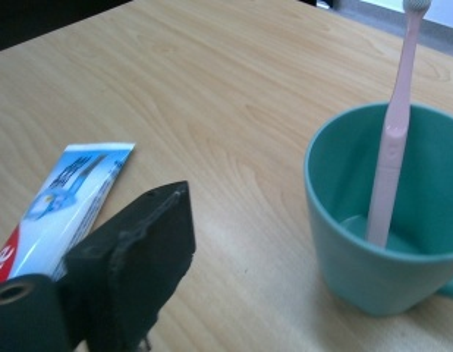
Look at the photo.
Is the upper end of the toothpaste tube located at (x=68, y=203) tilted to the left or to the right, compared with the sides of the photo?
Right.

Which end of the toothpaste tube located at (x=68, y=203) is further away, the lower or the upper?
Upper.

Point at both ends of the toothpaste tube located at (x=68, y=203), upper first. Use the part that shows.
(x=111, y=133) and (x=16, y=285)

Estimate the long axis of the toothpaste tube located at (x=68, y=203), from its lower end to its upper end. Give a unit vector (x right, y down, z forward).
(0.09, -0.68, 0.72)

